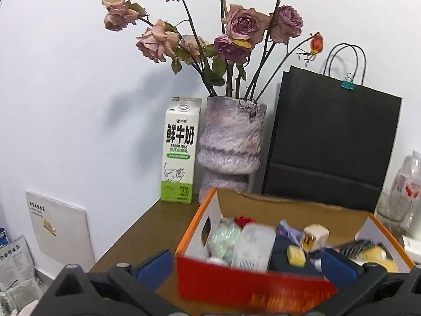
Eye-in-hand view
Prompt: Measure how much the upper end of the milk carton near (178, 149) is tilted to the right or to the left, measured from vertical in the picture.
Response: 4 degrees right

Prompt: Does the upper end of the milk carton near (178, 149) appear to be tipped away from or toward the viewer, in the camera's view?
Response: toward

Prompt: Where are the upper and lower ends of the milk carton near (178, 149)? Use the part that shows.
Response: (183, 96) and (176, 202)

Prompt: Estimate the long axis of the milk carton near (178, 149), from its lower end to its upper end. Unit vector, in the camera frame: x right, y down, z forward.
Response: x=0.09, y=-0.97, z=-0.21

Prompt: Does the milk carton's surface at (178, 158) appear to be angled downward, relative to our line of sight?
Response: yep

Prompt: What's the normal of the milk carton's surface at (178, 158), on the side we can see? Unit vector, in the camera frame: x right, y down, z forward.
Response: x=-0.02, y=0.22, z=-0.98

